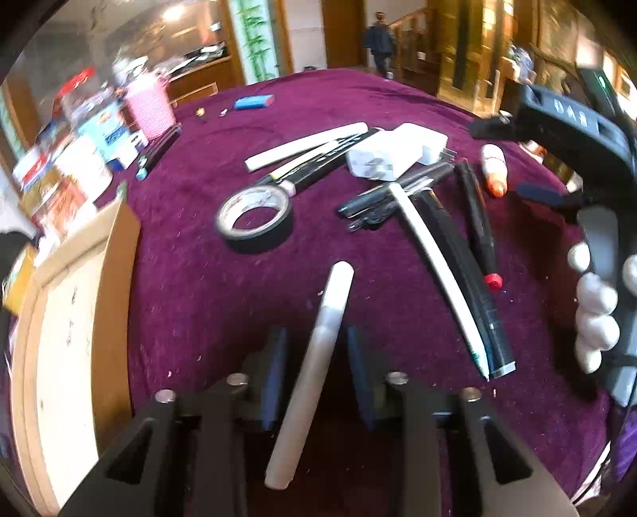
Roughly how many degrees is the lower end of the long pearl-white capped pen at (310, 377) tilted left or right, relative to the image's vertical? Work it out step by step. Ends: lower (274, 490); upper (343, 260)
Result: 17° left
